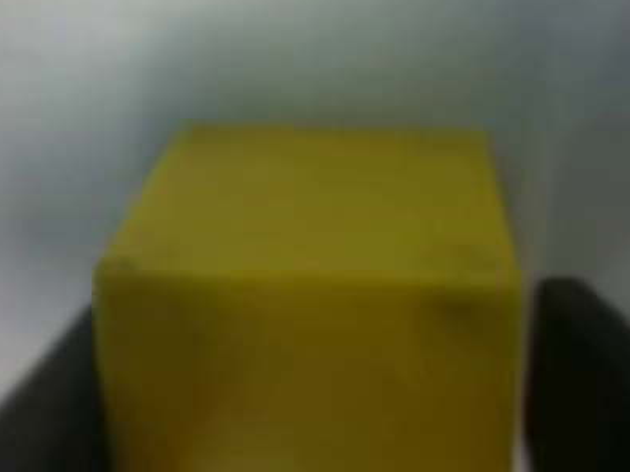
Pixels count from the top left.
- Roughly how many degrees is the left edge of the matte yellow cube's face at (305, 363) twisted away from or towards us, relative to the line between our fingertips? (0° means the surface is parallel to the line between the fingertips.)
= 7° away from us
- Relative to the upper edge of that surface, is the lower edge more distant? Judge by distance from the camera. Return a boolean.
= true
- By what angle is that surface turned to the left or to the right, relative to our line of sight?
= 5° to the left
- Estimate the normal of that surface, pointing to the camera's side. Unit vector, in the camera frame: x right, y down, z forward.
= [-0.07, 0.41, -0.91]
